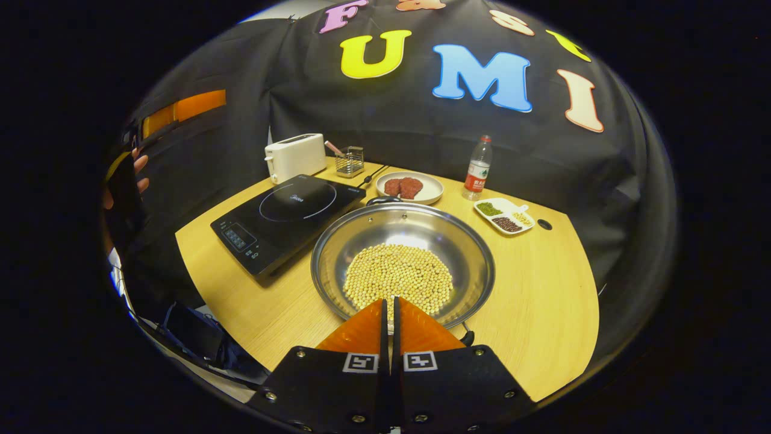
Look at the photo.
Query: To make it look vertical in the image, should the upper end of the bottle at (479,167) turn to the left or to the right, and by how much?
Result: turn it to the left by 14 degrees
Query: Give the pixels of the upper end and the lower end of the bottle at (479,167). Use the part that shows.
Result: (486,135) and (470,199)
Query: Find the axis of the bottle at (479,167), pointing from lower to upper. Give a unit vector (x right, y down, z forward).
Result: (0.10, -0.88, -0.47)
